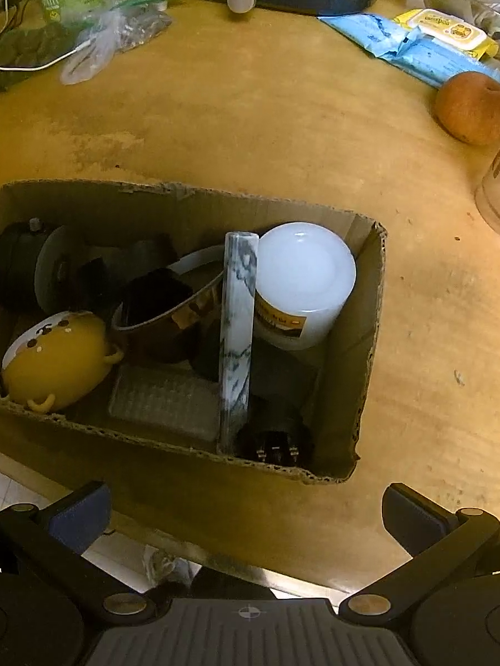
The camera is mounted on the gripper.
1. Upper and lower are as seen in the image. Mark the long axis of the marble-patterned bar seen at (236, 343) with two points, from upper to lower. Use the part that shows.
(242, 231) and (231, 455)
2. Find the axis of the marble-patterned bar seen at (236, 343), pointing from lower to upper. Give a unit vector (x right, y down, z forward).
(0.06, -0.96, -0.26)
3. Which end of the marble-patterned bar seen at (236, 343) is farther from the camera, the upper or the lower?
Lower.
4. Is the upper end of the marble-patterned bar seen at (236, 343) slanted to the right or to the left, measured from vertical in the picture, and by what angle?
3 degrees right.
